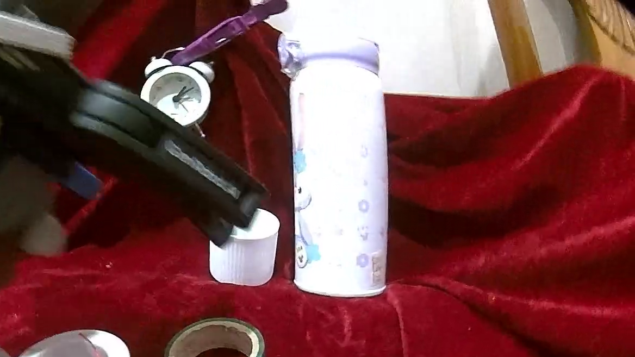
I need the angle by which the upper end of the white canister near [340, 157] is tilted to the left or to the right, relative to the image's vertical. To the left by 3°.
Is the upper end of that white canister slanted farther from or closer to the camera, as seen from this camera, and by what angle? Farther from the camera by 6°.
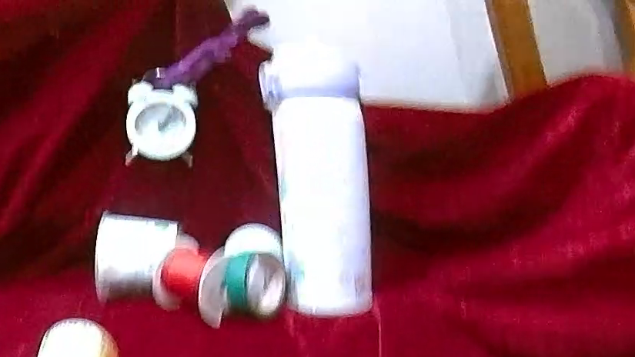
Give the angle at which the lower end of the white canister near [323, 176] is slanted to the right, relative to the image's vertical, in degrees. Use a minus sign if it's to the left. 6
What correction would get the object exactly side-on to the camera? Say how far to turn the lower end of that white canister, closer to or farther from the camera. Turn it closer to the camera by 2°.
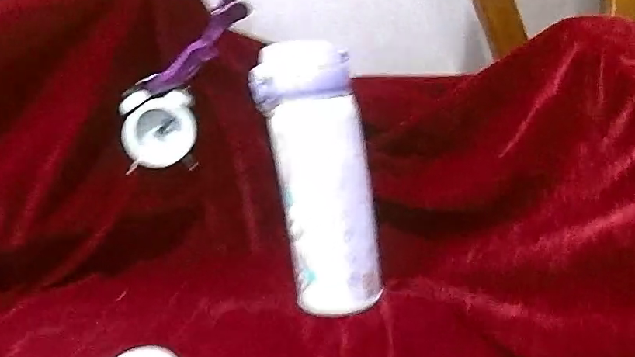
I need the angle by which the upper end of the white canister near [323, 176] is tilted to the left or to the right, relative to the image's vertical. To the left by 10°.
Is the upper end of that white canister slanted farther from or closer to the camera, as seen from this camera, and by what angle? Closer to the camera by 11°.
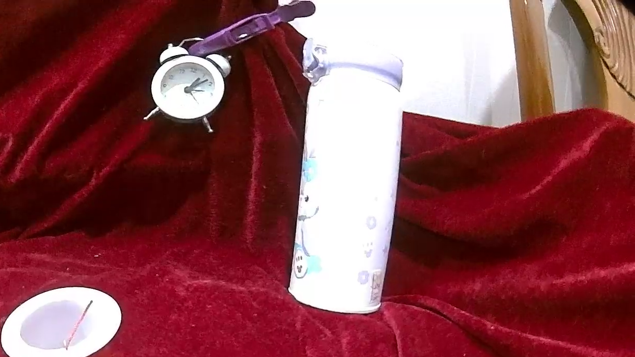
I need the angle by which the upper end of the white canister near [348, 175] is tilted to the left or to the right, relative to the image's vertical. To the right by 4°.
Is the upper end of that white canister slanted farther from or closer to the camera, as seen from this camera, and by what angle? Farther from the camera by 5°.
